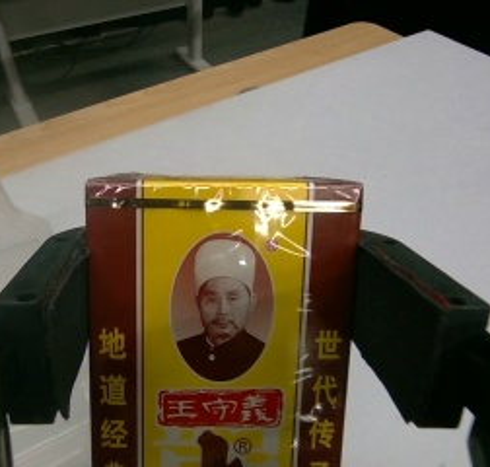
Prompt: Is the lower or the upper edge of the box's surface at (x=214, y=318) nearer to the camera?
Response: Upper

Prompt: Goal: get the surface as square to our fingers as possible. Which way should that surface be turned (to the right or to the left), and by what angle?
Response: Turn it left by 1 deg

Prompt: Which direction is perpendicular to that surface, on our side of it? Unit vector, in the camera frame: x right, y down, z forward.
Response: x=0.17, y=0.11, z=-0.98

